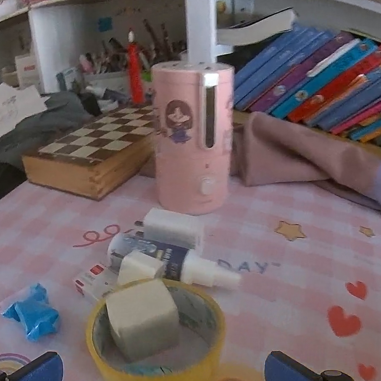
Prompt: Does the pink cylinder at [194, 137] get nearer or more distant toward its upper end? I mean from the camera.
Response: nearer

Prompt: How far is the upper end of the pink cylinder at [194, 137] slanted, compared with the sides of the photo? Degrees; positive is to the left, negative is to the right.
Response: 0

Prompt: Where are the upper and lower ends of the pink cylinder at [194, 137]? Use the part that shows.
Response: [193, 62] and [193, 214]

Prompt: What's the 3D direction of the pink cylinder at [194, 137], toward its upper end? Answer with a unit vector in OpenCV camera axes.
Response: [0.01, -0.87, -0.50]

